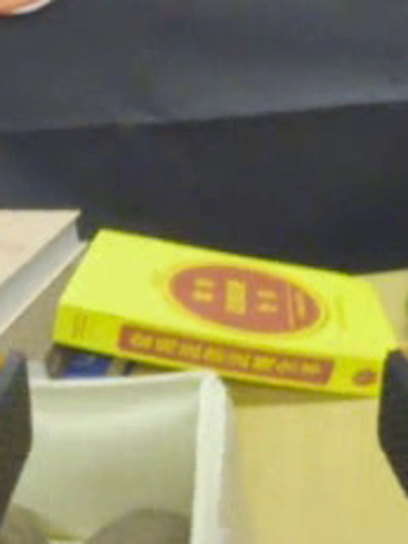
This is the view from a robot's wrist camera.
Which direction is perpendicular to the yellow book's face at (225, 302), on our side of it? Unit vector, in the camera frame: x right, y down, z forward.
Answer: x=0.21, y=-0.86, z=-0.47
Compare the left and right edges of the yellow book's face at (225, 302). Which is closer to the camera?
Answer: The left edge.
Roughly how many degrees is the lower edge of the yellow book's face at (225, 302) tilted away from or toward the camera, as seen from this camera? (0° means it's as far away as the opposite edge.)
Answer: Toward the camera by 59 degrees.
